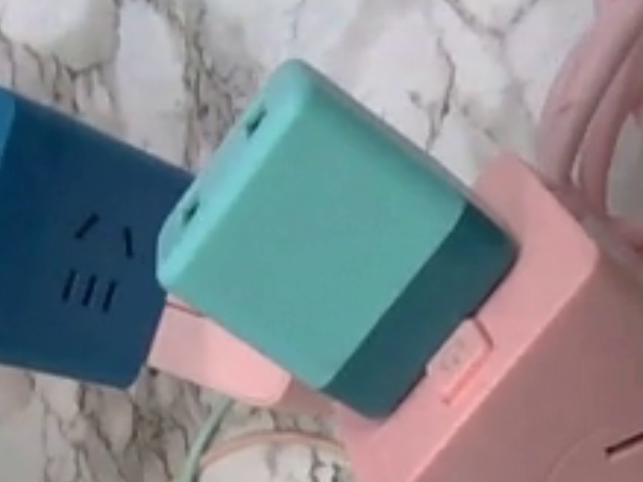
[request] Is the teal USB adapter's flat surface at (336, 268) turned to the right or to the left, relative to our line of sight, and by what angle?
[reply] Right by 6 degrees
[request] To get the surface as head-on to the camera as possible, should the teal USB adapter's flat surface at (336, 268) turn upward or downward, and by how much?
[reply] Turn it up by 20 degrees
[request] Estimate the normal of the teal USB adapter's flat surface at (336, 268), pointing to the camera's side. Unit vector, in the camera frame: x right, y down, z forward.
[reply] (0.09, 0.31, -0.95)
